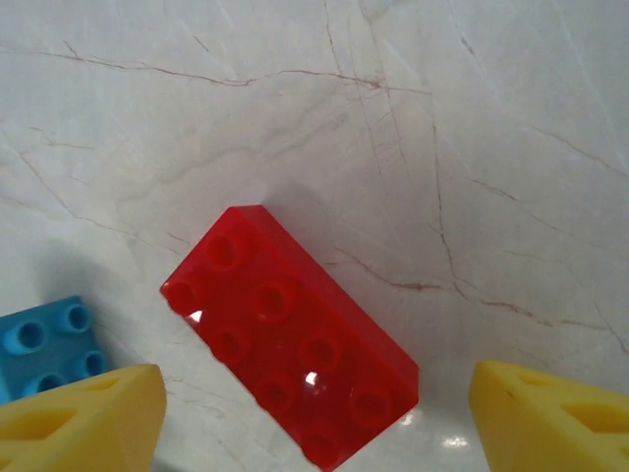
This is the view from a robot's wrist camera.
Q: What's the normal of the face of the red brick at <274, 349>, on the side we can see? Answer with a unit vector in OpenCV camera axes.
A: (-0.23, 0.08, -0.97)
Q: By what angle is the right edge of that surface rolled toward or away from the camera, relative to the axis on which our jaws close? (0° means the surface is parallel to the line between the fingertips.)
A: toward by 13 deg
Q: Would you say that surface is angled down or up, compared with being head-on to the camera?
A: down
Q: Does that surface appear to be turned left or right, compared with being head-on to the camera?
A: left
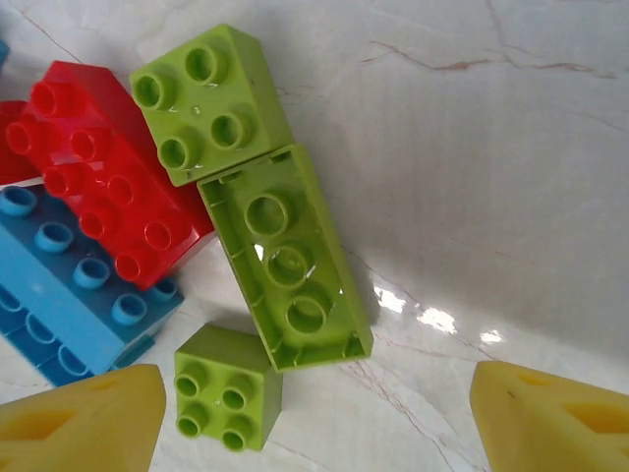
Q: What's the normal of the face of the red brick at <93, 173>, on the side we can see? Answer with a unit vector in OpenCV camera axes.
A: (-0.23, 0.28, -0.93)
